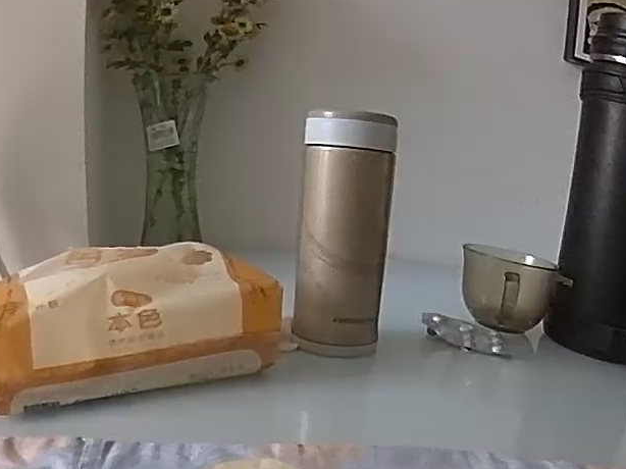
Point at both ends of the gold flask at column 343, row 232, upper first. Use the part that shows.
column 350, row 110 and column 334, row 356

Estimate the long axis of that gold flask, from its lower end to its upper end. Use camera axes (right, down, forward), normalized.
[0.05, -0.99, -0.11]

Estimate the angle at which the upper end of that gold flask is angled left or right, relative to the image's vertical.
4° right

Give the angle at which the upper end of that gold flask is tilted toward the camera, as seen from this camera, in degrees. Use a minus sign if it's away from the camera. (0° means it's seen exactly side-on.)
6

